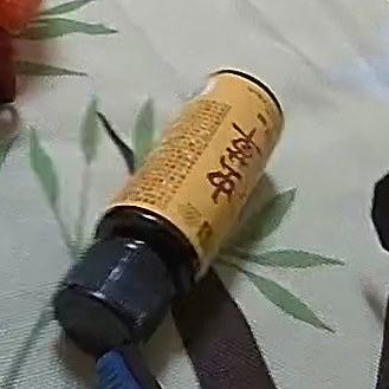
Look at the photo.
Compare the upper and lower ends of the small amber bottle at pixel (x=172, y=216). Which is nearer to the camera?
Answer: The lower end
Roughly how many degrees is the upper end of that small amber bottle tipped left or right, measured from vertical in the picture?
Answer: 32° right
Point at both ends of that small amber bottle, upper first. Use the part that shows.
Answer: (x=254, y=78) and (x=83, y=349)
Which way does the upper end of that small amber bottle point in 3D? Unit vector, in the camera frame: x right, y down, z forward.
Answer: x=0.44, y=-0.70, z=0.57
